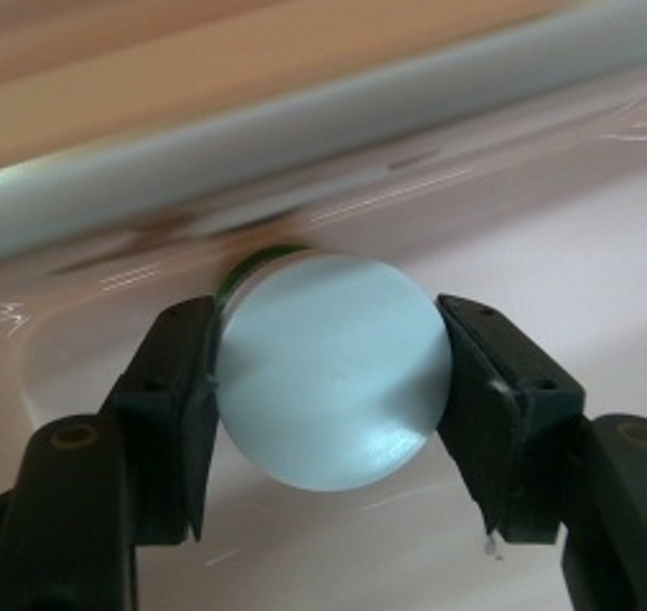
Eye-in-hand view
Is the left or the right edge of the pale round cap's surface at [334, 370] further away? The right edge
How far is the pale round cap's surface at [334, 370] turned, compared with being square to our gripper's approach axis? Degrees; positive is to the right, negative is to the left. 5
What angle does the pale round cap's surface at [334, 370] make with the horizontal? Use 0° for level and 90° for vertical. 4°
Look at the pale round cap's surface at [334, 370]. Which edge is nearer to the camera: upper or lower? The upper edge
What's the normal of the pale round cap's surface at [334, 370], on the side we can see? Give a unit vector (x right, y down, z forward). x=0.17, y=0.07, z=-0.98
